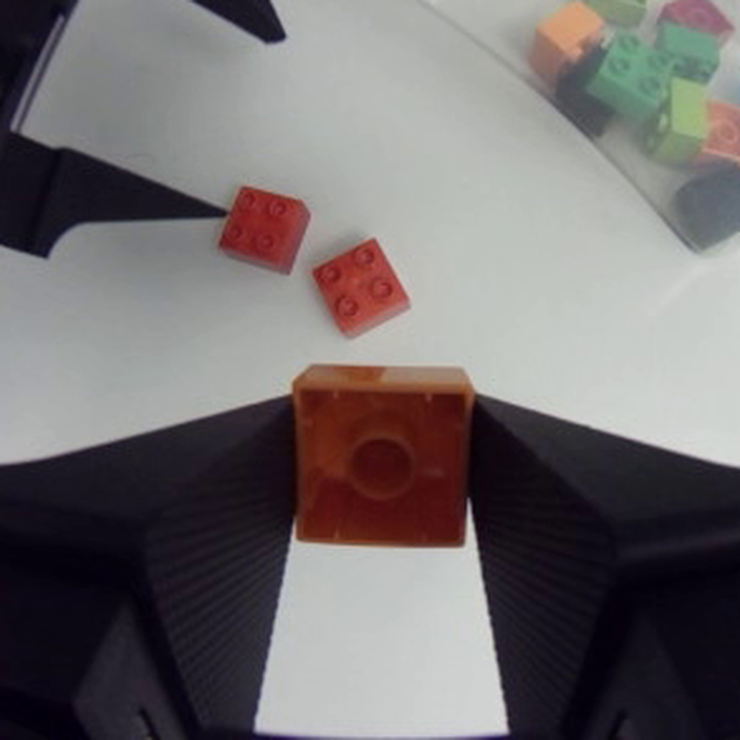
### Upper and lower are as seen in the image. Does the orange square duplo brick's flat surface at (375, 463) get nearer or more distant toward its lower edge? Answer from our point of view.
More distant.

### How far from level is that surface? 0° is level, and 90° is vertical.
19°.

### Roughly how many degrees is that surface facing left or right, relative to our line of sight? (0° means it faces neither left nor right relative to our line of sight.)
Left by 10°.

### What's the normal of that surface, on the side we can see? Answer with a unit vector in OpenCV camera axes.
[-0.17, 0.22, -0.96]

